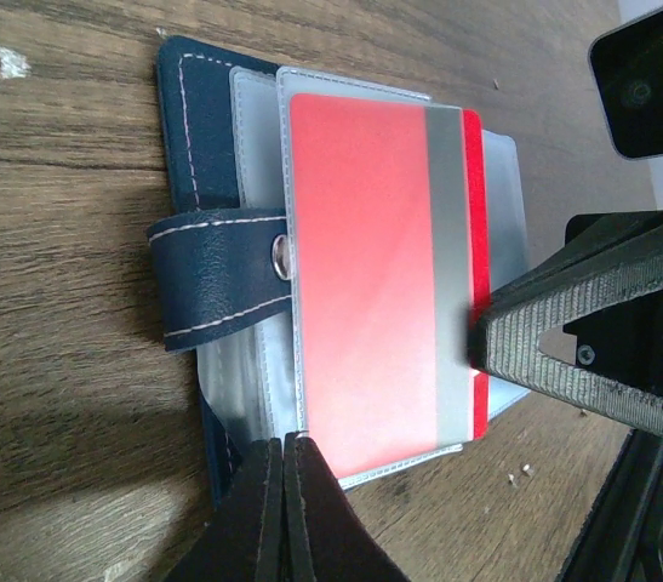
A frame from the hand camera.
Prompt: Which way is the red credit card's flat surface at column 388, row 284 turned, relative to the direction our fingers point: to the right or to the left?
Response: right

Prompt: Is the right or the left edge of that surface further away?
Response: right

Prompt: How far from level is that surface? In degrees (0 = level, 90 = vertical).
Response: 19°

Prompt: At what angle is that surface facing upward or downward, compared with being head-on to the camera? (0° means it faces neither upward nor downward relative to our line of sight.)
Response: 0°

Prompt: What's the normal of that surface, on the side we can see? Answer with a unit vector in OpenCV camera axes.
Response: x=0.55, y=0.01, z=-0.84

